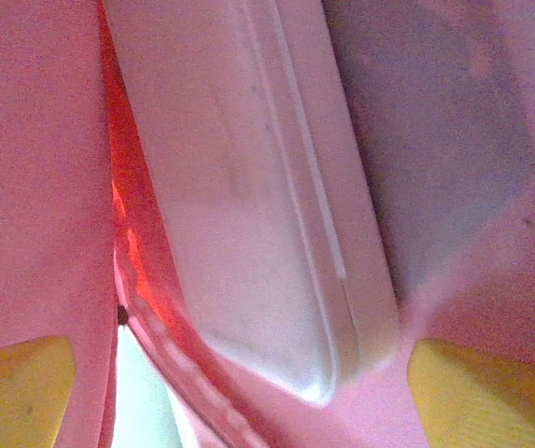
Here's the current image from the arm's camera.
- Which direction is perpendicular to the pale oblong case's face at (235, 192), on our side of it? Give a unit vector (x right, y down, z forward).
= [-0.78, 0.23, -0.58]
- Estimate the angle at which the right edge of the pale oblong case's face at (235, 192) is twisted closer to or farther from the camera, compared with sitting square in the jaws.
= 56° closer
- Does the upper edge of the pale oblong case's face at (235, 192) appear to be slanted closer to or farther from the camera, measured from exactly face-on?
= closer
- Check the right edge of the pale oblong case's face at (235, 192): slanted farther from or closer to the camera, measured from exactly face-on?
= closer
